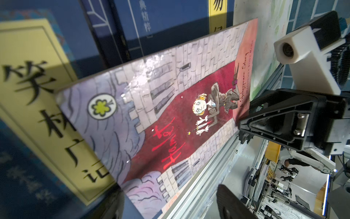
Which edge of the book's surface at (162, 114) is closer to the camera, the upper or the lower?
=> Upper
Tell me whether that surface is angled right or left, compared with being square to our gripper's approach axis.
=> Right
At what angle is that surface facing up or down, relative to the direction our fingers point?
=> Up by 3 degrees
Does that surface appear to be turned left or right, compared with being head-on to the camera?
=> Right
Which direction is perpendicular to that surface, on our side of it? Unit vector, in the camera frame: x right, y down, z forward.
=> (0.65, 0.26, -0.72)
